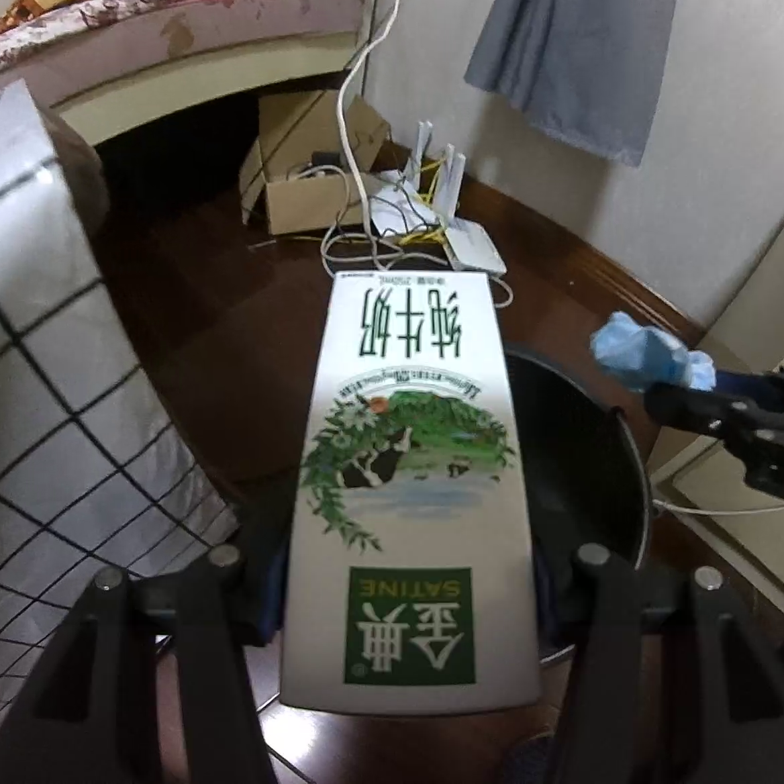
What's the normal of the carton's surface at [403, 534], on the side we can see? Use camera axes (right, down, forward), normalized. x=-0.02, y=-0.58, z=-0.82
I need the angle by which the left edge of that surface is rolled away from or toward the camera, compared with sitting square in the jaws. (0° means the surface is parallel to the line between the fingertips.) 0 degrees
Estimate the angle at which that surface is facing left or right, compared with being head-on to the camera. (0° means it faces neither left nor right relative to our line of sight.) 0 degrees
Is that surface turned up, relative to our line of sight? Yes
